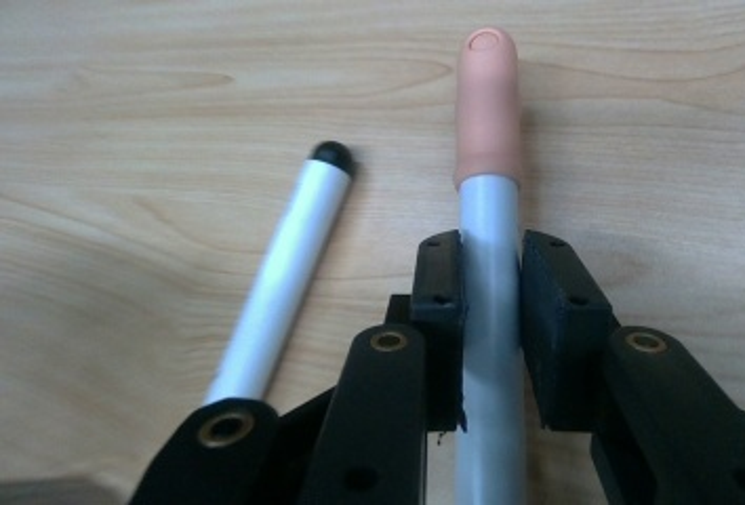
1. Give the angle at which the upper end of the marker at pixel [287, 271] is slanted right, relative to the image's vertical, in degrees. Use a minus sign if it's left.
23
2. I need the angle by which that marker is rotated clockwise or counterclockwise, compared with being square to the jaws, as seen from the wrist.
21° clockwise.
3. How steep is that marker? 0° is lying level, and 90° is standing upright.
0°.
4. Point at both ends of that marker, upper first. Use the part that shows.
[341, 144] and [229, 409]
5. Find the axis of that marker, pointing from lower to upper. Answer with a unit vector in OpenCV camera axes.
[0.35, -0.92, 0.15]
